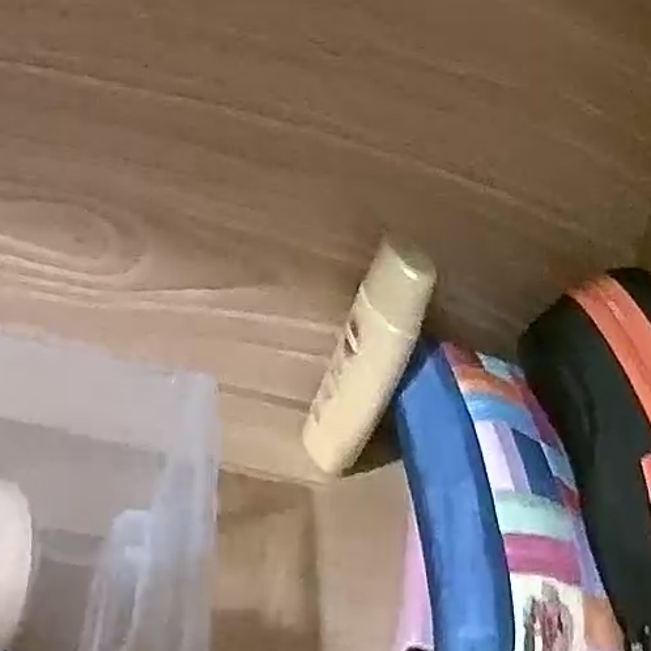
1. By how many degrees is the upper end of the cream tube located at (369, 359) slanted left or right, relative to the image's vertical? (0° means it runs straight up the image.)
Right by 24 deg
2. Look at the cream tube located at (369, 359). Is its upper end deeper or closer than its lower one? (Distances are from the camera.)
Closer
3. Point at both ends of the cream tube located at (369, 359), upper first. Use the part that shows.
(413, 248) and (317, 467)
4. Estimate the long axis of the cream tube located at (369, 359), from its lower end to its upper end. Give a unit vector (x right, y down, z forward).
[0.35, -0.81, -0.46]
